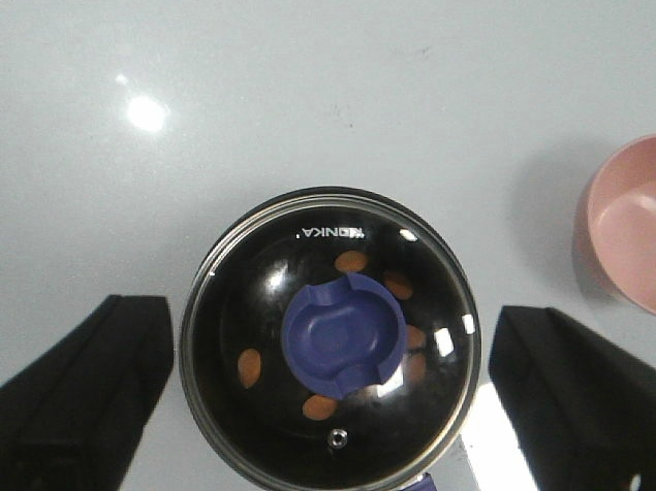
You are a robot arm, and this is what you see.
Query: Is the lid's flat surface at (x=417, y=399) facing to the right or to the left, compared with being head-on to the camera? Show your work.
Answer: Normal (right, down, forward): [0.07, -0.15, -0.99]
Result: to the right
